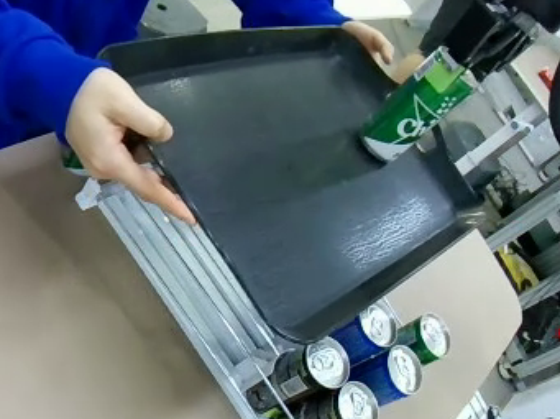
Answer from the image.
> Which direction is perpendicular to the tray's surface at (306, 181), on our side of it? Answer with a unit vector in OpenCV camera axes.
(0.56, -0.47, -0.68)
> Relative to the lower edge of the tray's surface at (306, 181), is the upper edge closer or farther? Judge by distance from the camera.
Farther.
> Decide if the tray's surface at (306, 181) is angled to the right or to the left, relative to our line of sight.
Right.
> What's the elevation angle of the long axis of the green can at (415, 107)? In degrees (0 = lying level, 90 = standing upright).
85°.
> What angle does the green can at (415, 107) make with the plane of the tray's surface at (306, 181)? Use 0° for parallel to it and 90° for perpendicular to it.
84°.
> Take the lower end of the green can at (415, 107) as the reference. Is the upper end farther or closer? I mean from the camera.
Closer.
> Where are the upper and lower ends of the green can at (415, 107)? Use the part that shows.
(459, 61) and (371, 153)
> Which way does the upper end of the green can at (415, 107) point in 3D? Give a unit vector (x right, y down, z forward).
(0.48, -0.52, -0.71)
